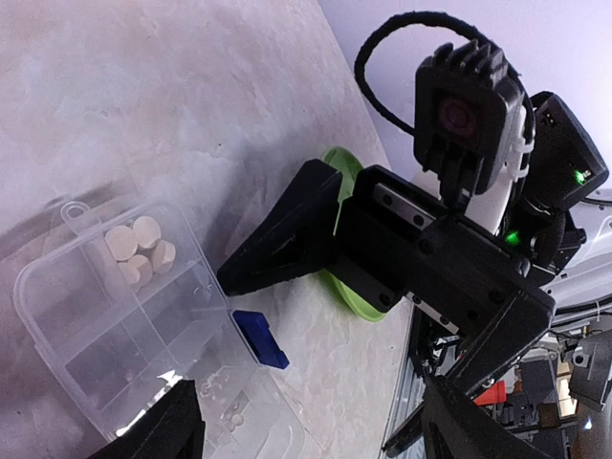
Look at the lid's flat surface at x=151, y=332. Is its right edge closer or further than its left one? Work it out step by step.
Normal (right, down, forward): [0.85, -0.24, -0.48]
Result: further
